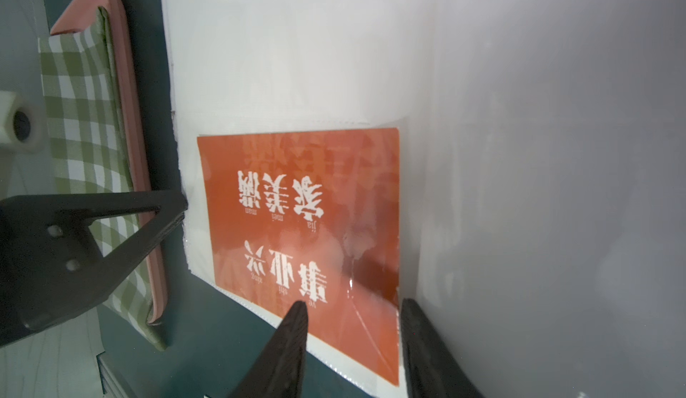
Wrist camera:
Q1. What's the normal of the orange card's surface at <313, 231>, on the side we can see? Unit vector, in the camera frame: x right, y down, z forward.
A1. [-0.52, 0.23, -0.82]

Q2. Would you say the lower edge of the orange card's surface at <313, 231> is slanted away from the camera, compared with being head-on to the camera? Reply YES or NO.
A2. YES

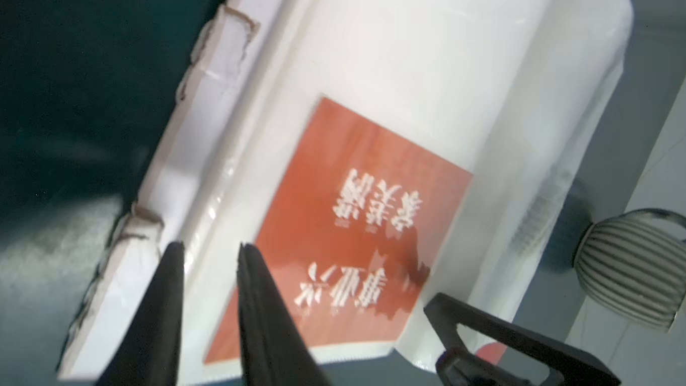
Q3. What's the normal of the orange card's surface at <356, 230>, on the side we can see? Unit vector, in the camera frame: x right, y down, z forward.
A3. [0.69, 0.48, -0.54]

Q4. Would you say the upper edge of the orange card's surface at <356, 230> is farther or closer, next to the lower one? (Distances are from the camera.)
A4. closer

